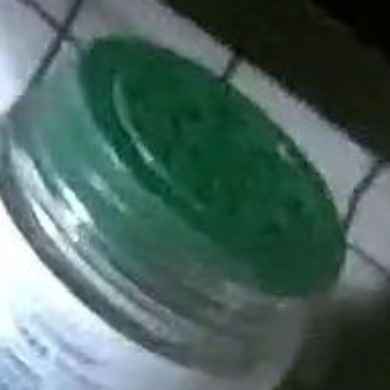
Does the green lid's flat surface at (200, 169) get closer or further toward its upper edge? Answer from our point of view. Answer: further
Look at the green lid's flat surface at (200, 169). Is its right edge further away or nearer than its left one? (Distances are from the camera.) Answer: further away
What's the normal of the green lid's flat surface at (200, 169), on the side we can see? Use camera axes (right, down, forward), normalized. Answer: [0.60, -0.62, -0.51]
